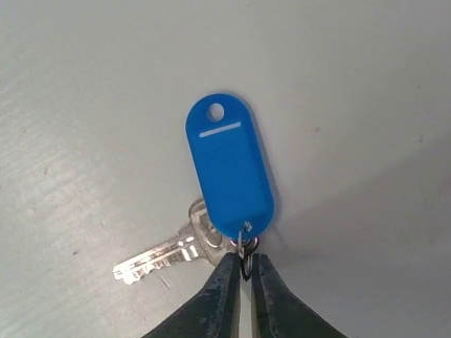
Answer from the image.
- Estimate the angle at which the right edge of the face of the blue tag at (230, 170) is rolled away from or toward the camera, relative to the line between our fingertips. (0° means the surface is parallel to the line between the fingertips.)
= 8 degrees toward the camera
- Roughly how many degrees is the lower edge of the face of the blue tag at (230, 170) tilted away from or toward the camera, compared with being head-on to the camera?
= 3 degrees toward the camera
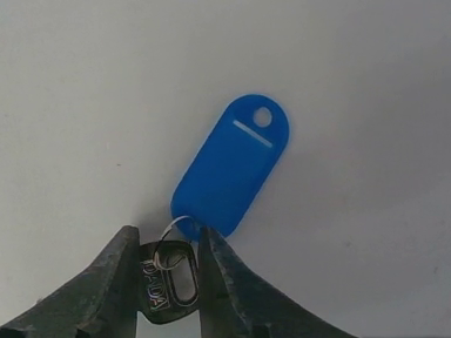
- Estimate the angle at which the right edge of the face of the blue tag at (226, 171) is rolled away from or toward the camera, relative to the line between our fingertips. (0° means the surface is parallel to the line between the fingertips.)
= 6 degrees away from the camera
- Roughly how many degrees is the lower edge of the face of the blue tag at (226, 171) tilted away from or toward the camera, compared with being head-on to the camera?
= 1 degree away from the camera
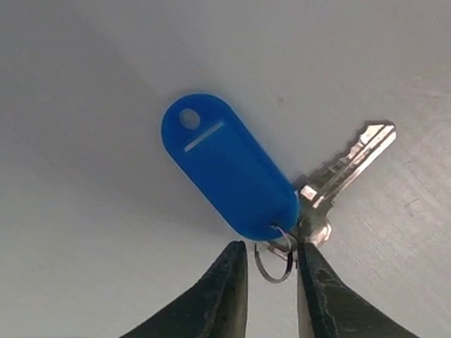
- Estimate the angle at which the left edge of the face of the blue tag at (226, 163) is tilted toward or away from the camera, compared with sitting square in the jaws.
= 4 degrees away from the camera
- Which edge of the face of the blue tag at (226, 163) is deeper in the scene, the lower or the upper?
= the lower edge
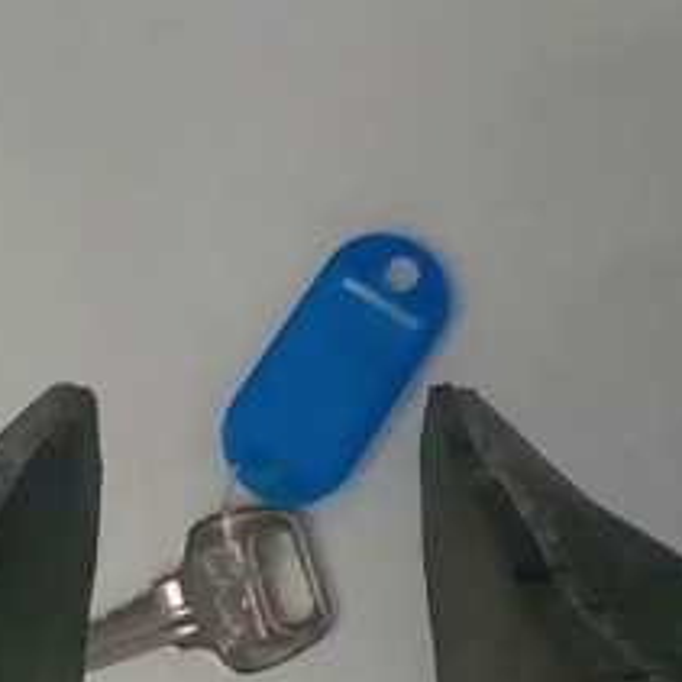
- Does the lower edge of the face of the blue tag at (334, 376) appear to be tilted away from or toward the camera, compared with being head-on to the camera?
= toward the camera
